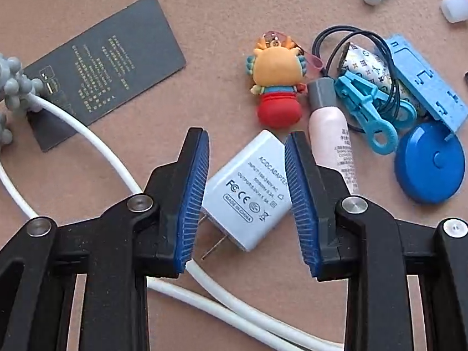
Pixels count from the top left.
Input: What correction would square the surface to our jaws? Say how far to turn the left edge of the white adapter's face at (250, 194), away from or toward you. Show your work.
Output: Normal (right, down, forward): [0.16, -0.14, -0.98]
Line between the fingertips: [1.00, 0.01, -0.02]
Result: Turn it away from me by 10°.
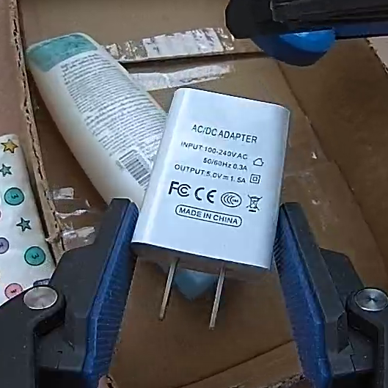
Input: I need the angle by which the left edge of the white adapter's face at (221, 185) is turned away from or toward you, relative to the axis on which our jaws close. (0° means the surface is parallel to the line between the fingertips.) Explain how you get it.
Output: Normal (right, down, forward): [0.04, -0.39, -0.92]
Line between the fingertips: [1.00, 0.01, -0.01]
Result: Toward by 3°.
